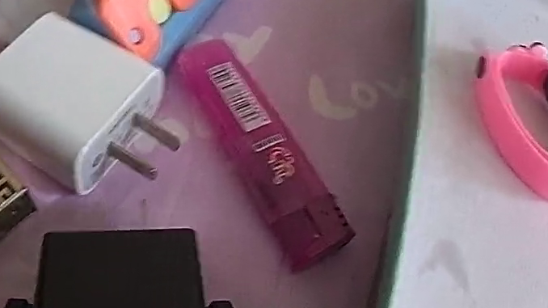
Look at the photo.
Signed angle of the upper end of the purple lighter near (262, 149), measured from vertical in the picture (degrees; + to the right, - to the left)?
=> -34
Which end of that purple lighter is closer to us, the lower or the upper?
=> Lower
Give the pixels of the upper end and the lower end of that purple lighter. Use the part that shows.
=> (189, 45) and (329, 256)
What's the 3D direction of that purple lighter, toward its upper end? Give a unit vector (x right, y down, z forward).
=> x=-0.52, y=-0.77, z=0.35
